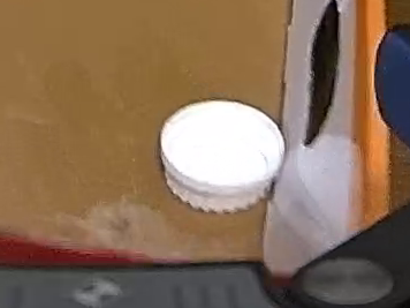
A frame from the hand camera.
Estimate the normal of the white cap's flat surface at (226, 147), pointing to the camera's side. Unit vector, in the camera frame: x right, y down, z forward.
(0.08, -0.60, -0.79)
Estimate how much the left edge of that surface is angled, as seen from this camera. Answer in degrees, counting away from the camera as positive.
-7
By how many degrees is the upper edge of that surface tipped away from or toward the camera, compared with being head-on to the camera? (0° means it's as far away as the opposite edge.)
38 degrees away
